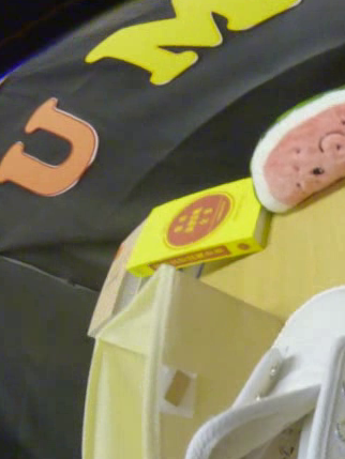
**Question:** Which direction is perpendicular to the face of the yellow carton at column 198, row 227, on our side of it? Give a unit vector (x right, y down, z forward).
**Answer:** (-0.59, -0.58, -0.56)

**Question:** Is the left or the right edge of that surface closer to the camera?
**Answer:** Right

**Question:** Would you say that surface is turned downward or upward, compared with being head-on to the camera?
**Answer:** Up

